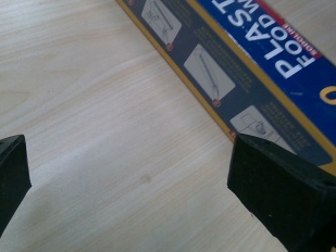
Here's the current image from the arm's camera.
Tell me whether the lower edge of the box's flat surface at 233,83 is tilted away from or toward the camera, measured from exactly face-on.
Away
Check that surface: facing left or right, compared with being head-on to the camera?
Left
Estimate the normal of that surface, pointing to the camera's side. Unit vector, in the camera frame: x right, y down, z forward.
[-0.66, 0.40, -0.63]
